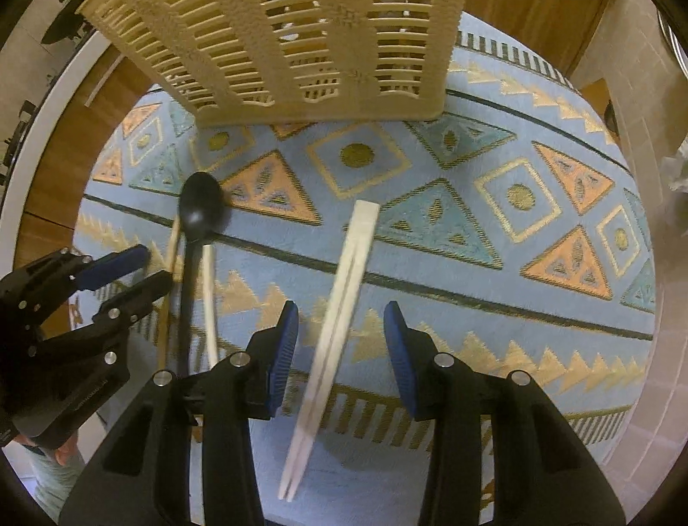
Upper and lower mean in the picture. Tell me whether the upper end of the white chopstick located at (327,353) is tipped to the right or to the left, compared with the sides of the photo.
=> To the right.
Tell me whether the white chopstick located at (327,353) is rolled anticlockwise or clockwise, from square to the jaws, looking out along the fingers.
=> Clockwise.
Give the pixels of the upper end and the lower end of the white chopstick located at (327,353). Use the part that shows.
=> (368,201) and (285,500)
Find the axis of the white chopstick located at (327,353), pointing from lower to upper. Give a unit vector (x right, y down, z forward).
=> [0.26, -0.96, 0.06]
